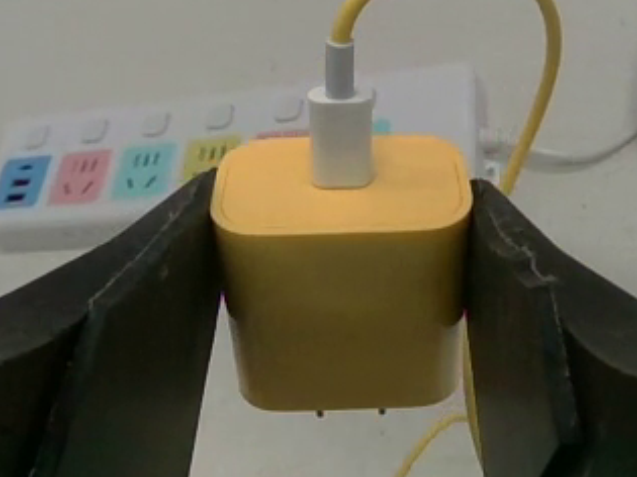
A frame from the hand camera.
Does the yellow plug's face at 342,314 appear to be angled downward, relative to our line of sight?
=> yes
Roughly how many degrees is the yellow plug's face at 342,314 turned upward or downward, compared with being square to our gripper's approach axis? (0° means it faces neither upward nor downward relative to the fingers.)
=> upward by 19°
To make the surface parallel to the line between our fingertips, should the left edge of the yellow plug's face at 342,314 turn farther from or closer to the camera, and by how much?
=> turn it farther from the camera by 1°
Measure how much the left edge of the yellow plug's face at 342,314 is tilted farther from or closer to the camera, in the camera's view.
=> farther from the camera by 2°
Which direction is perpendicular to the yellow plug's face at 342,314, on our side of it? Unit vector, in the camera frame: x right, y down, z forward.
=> x=-0.05, y=0.65, z=-0.76
